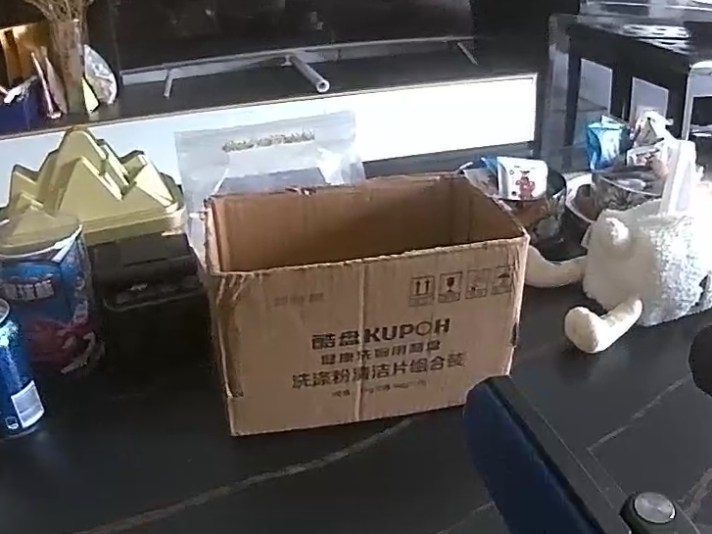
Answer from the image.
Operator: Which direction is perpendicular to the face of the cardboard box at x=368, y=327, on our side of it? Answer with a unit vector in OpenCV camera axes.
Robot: [0.21, 0.48, -0.85]
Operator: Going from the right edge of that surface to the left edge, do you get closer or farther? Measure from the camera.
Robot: Closer
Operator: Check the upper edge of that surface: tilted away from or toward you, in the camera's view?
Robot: Toward
